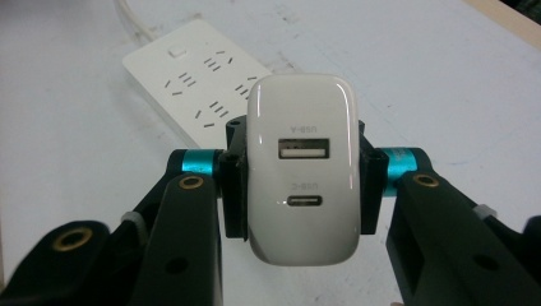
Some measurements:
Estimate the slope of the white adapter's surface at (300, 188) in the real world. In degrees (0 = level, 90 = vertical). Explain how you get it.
Normal (right, down, forward): [-0.07, -0.05, -1.00]
Up: [0.00, -0.50, -0.87]
Result: 27°

